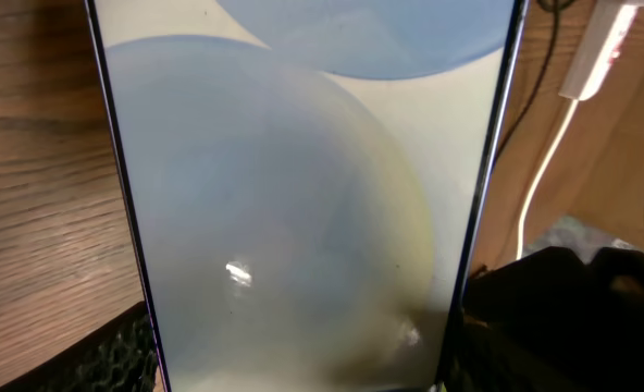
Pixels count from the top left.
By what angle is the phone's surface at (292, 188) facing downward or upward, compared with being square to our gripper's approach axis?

5° up.

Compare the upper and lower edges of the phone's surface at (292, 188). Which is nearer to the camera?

Upper.

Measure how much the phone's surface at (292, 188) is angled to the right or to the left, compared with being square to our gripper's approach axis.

2° right.

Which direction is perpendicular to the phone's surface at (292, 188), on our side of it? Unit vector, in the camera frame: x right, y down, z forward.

x=0.07, y=0.36, z=-0.93

